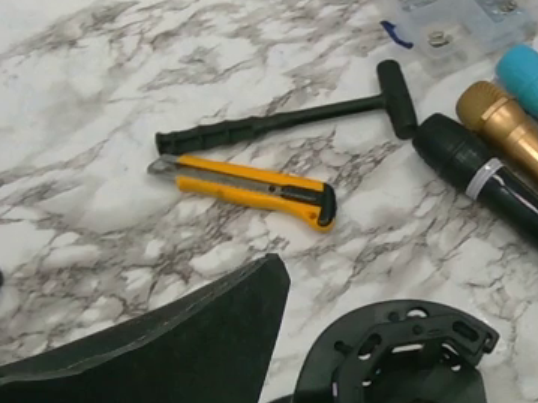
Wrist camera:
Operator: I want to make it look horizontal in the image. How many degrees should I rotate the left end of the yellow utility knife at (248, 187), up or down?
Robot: Turn it down by 12 degrees
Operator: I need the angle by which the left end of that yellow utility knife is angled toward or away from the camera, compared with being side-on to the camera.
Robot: Away from the camera by 21 degrees
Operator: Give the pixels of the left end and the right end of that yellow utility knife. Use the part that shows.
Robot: (149, 165) and (337, 206)
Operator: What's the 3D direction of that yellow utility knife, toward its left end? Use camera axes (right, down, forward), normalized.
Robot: (-0.92, -0.21, 0.32)
